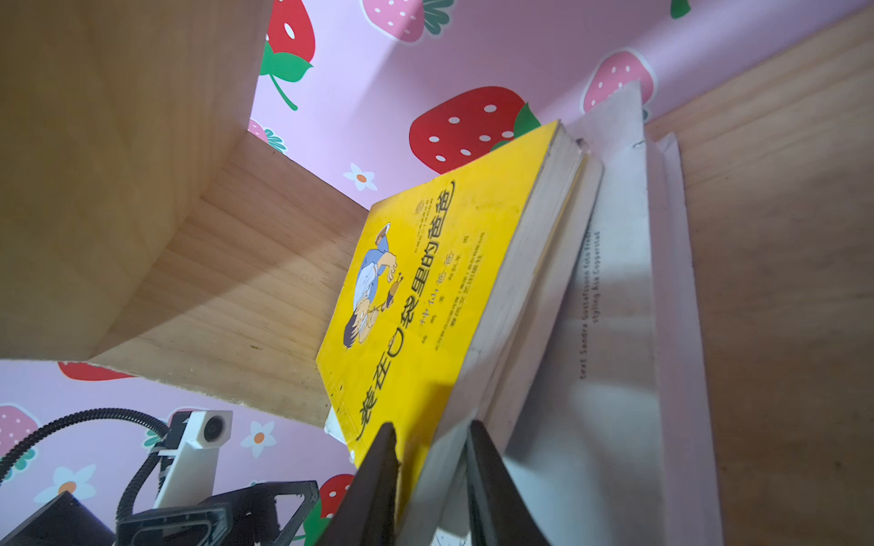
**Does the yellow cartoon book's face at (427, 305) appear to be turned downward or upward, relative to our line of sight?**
Up.

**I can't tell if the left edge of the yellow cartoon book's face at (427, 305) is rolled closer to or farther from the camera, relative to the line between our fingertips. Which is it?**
Farther.

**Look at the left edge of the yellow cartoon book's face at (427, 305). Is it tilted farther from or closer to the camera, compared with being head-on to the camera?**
Farther.

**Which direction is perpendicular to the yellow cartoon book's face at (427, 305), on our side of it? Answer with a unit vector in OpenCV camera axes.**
[-0.78, -0.44, -0.45]

